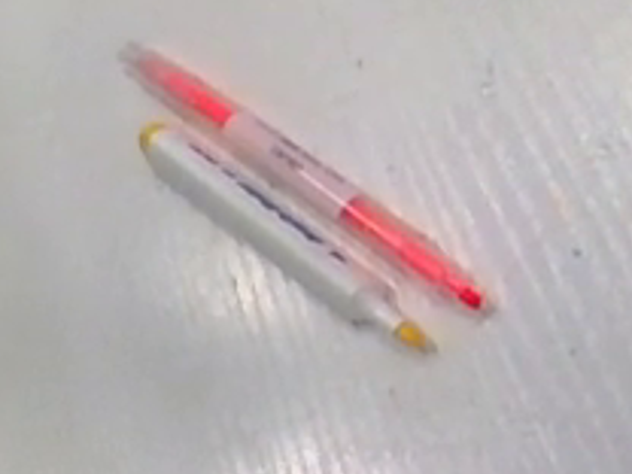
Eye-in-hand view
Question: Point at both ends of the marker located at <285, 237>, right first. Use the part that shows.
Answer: <432, 350> and <143, 129>

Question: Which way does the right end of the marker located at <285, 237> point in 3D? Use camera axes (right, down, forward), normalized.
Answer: (0.66, 0.54, -0.52)

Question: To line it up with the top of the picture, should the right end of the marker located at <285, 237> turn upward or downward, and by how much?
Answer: Turn it up by 37°

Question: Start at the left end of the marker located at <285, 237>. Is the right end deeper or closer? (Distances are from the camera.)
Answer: Closer

